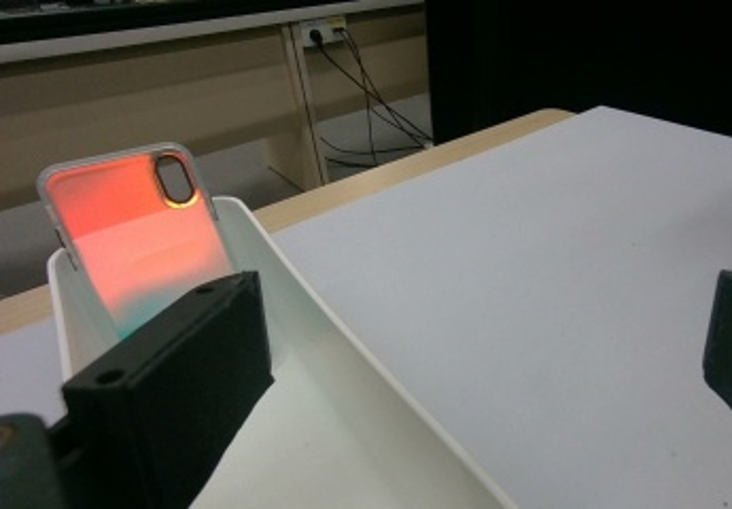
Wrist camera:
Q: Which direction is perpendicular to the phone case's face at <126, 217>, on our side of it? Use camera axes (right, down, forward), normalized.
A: x=0.50, y=0.17, z=-0.85
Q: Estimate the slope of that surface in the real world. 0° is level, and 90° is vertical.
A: 75°
